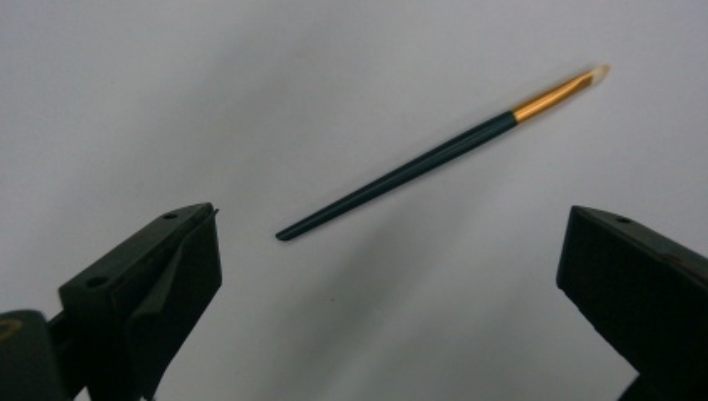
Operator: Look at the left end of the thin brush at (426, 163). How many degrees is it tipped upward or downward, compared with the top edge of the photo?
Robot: down by 27°
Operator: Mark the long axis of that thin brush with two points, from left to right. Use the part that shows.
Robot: (277, 240) and (608, 68)
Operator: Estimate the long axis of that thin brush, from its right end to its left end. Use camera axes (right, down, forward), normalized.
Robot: x=-0.89, y=0.46, z=0.04
